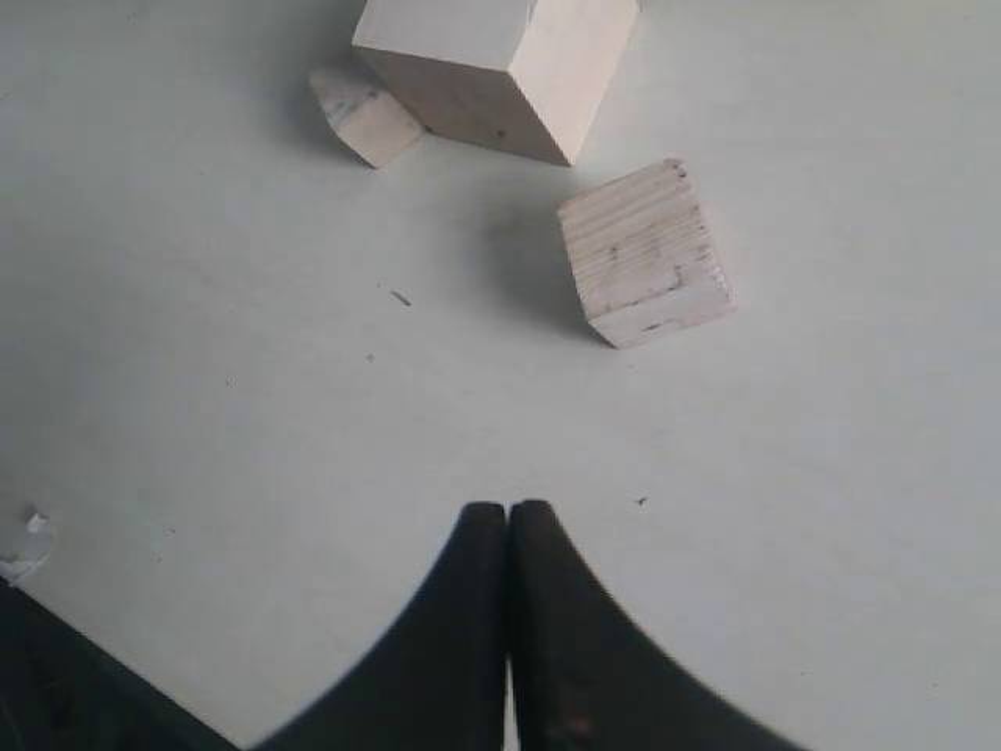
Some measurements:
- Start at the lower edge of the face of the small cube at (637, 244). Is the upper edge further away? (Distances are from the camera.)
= Yep
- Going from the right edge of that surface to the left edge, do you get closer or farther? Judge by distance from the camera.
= Farther
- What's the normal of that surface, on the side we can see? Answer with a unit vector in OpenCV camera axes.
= x=-0.39, y=-0.20, z=-0.90
